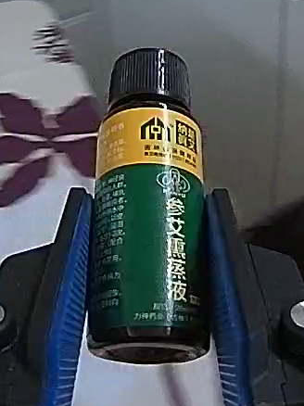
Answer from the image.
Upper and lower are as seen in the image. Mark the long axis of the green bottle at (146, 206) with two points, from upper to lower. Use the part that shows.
(147, 48) and (145, 363)
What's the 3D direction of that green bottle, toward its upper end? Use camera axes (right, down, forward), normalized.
[0.00, -0.86, 0.52]
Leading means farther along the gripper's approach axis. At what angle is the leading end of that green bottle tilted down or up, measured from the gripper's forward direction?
up by 30 degrees
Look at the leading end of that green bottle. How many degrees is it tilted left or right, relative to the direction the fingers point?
0 degrees
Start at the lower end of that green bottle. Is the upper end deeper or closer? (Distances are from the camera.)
deeper
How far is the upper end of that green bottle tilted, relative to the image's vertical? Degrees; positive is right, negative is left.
0
